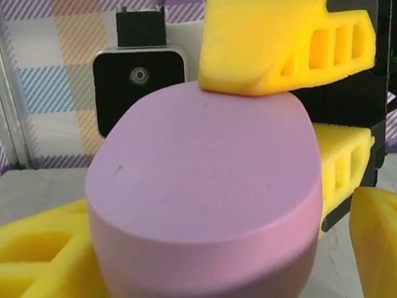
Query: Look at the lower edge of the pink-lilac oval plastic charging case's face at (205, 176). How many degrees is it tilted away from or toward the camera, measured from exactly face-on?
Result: 49 deg toward
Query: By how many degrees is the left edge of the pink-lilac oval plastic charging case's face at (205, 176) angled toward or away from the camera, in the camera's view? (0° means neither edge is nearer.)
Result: 2 deg away
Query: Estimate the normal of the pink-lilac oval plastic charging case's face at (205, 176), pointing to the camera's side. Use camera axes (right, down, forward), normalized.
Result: (-0.03, -0.80, -0.60)
